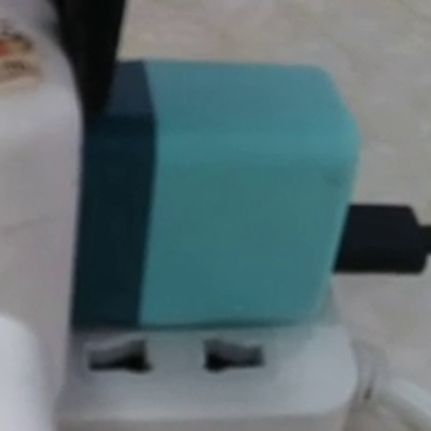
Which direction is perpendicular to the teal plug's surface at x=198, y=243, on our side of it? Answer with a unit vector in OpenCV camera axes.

[0.15, 0.60, -0.78]

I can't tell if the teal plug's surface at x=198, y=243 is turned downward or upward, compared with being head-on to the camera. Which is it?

Down

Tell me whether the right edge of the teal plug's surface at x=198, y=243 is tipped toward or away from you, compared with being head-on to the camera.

Away

